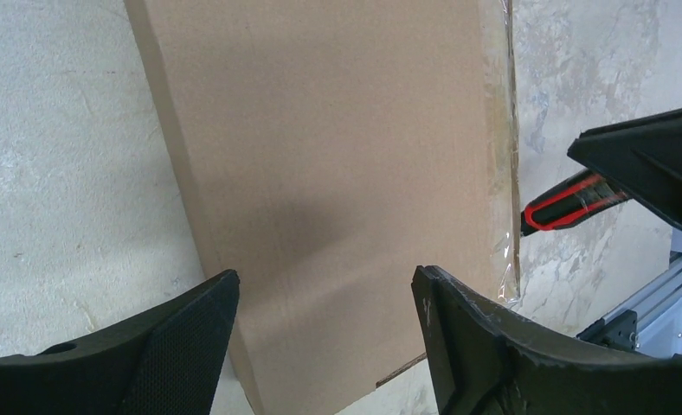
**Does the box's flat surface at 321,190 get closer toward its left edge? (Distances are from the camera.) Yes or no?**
yes

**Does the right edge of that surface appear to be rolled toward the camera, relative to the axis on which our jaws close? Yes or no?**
no

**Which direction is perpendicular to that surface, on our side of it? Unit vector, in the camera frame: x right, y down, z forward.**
(0.49, 0.13, -0.86)

